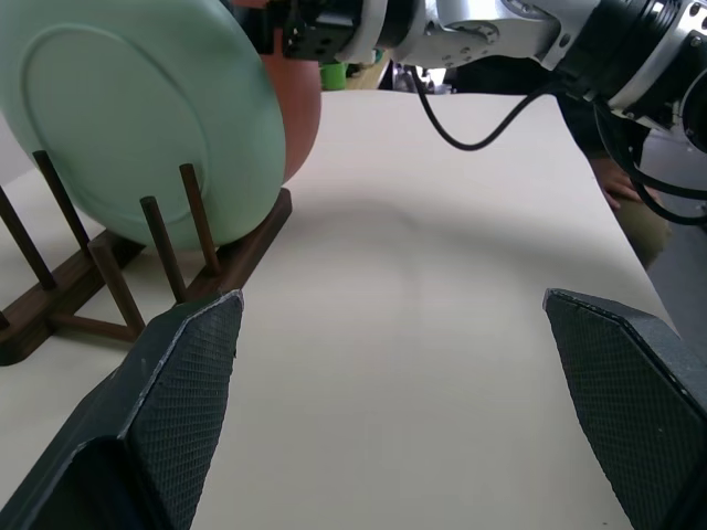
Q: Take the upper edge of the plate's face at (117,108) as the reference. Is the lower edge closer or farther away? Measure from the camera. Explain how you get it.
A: Normal (right, down, forward): (-0.23, 0.61, -0.76)
Result: Farther away
